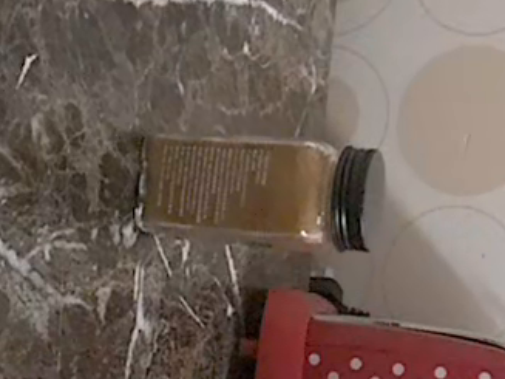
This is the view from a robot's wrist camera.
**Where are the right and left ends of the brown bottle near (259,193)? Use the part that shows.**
(380,202) and (140,184)

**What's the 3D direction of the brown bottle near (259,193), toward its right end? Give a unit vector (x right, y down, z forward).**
[0.94, 0.07, -0.33]

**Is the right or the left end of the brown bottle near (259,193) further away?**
left

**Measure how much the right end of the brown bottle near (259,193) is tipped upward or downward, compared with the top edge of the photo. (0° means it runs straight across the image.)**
down by 4°

